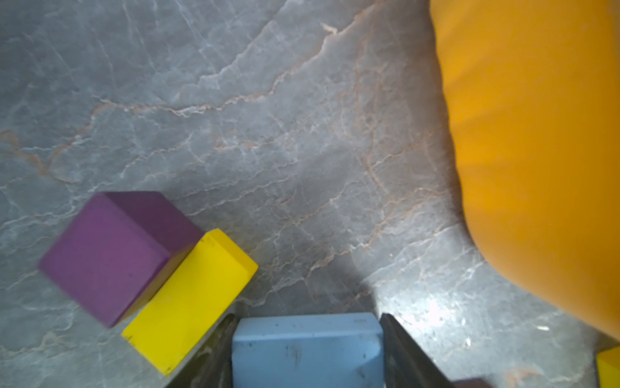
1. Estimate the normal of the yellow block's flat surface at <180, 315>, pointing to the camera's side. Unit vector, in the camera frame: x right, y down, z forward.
(0.03, 0.03, -1.00)
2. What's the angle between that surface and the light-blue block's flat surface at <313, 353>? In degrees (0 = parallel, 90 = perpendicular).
4°
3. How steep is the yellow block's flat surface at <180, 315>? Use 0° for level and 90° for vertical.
1°
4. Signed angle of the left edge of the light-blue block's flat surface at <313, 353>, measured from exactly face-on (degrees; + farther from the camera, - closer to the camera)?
-3
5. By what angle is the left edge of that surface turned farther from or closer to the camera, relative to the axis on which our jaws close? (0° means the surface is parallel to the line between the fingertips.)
1° closer
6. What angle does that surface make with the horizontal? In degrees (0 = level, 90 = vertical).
4°
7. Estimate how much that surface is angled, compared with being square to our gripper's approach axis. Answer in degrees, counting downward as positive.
-29
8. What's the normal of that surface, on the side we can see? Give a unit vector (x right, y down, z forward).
(0.03, -0.04, -1.00)
